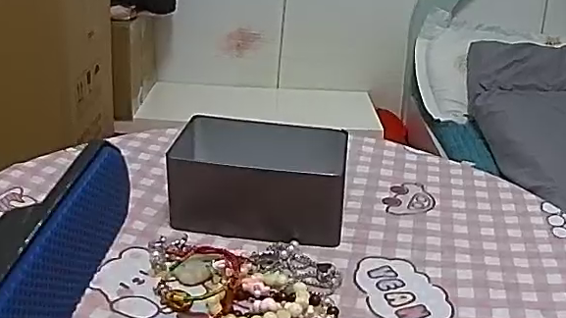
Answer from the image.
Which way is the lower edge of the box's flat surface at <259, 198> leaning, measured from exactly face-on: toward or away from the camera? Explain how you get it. Normal (right, down, forward): (-0.12, 0.42, -0.90)
Result: Away from the camera
